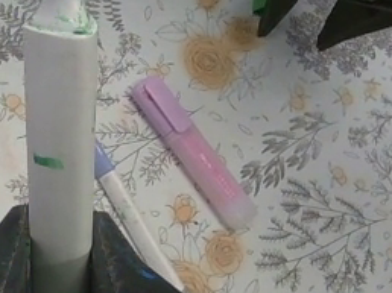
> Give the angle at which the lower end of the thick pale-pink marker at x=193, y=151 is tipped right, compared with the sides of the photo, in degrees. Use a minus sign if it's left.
36
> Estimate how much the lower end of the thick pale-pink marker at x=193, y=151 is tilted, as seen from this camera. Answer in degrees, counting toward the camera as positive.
-4
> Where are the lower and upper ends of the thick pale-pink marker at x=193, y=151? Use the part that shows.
x=246, y=224 and x=142, y=80
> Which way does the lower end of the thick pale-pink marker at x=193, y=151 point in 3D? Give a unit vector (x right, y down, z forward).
(0.57, 0.82, 0.07)
